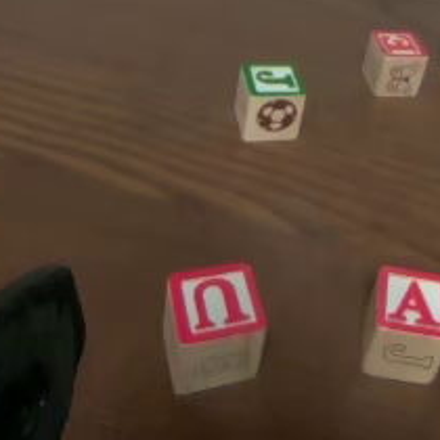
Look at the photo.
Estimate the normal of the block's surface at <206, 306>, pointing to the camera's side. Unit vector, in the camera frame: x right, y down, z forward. x=0.09, y=-0.68, z=-0.73
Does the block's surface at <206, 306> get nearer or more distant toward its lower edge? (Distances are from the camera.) nearer
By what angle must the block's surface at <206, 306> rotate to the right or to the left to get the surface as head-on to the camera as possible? turn it to the left by 5°
